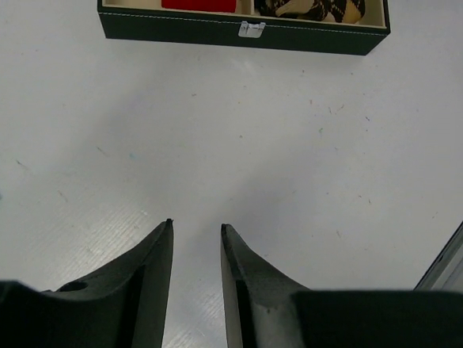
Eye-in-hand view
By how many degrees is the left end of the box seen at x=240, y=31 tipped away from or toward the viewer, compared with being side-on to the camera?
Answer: 13° toward
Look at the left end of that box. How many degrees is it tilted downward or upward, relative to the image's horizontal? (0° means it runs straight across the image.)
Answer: 4° up
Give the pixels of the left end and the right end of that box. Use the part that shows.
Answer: x=99, y=22 and x=387, y=42
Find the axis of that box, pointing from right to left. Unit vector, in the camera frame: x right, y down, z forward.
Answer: x=-0.98, y=-0.01, z=-0.19
